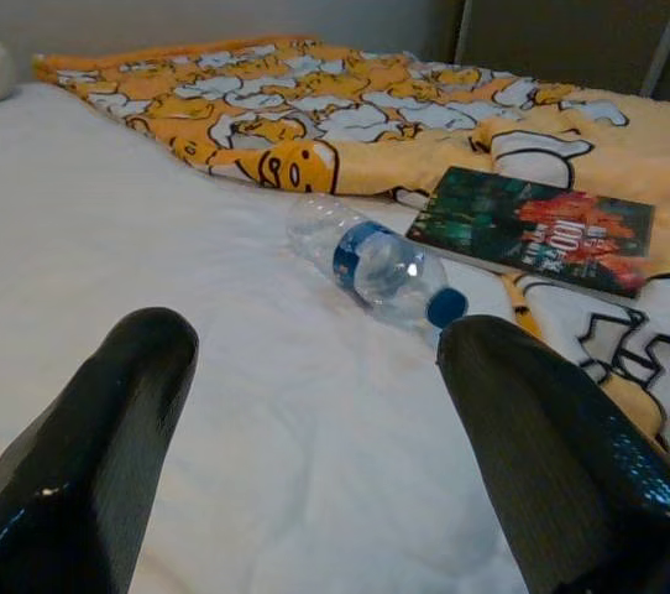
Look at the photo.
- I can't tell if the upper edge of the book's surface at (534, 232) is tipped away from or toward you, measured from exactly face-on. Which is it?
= Away from me.
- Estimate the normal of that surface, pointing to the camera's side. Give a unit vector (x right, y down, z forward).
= (-0.04, -0.71, -0.71)
